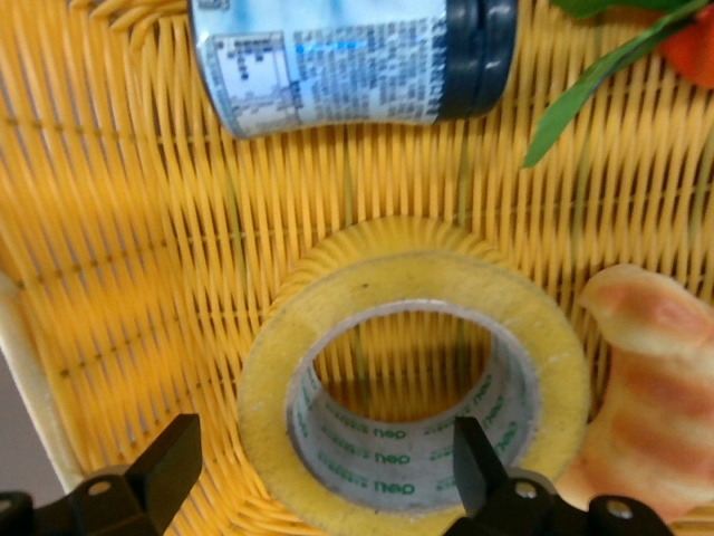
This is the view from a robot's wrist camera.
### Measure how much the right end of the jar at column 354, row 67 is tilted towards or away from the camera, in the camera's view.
0°

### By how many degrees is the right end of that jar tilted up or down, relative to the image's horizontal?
0°

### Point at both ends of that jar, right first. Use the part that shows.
column 511, row 68 and column 196, row 68

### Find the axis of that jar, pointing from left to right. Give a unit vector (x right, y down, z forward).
(1.00, -0.01, 0.01)

